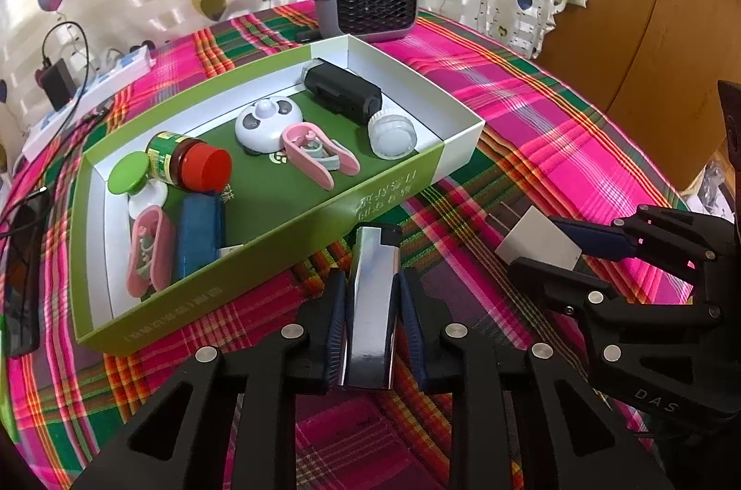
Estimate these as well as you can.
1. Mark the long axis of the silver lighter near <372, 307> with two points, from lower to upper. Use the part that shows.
<365, 389> and <377, 224>
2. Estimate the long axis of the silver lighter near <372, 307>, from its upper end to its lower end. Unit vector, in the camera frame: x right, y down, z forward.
(-0.07, 0.89, -0.45)
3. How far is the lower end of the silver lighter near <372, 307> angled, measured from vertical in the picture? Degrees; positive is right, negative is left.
-4
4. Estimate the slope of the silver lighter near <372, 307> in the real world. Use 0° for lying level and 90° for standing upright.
1°
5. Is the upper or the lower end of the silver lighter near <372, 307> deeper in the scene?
upper
